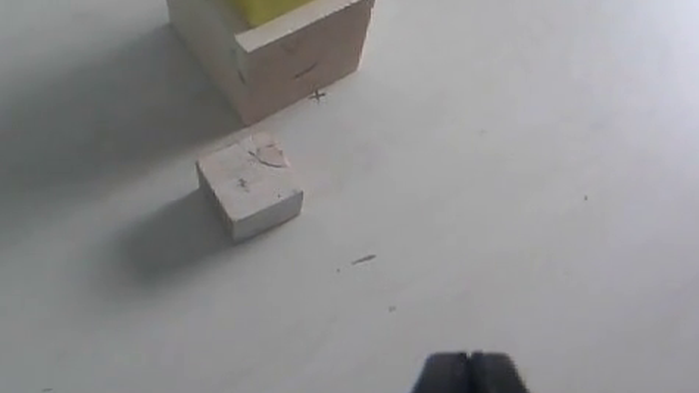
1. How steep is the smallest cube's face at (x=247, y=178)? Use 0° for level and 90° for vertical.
1 degree
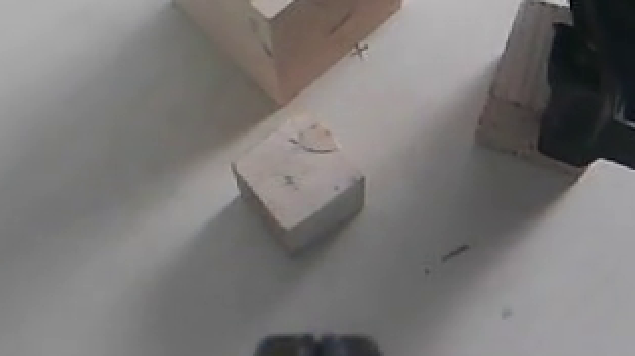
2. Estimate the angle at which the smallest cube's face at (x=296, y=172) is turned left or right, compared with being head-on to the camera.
Left by 4 degrees
